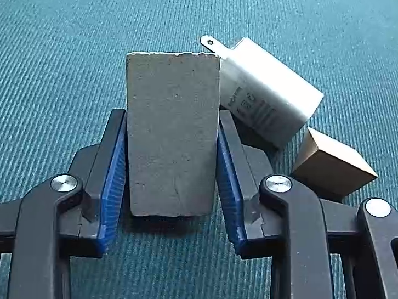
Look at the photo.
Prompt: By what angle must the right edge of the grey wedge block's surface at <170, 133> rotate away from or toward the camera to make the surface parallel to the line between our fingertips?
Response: turn it 1° away from the camera

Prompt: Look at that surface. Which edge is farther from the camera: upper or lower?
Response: lower

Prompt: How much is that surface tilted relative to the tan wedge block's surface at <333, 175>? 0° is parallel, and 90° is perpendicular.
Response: 48°

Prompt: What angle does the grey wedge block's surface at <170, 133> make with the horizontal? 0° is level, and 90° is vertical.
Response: 45°

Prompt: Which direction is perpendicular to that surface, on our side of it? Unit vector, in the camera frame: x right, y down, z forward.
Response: [0.08, 0.36, -0.93]

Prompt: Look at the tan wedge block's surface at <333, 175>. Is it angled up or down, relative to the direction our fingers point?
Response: down

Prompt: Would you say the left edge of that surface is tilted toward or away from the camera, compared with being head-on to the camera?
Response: away

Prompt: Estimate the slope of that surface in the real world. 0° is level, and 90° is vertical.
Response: 88°

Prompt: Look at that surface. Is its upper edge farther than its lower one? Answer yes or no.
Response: no

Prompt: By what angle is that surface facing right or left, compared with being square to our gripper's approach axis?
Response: 32° left

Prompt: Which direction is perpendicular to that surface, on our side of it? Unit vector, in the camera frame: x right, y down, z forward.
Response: [-0.44, 0.77, -0.46]

